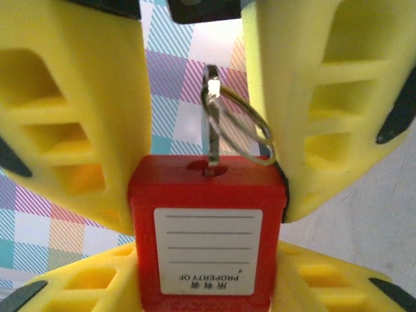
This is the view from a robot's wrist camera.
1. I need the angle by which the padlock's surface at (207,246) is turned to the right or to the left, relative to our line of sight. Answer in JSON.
{"direction": "none", "degrees": 0}
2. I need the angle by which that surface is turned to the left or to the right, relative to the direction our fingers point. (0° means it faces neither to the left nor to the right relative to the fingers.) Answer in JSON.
{"direction": "left", "degrees": 1}
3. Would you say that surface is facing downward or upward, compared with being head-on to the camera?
down
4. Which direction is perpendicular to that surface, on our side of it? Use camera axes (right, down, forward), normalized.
x=0.00, y=0.37, z=-0.93
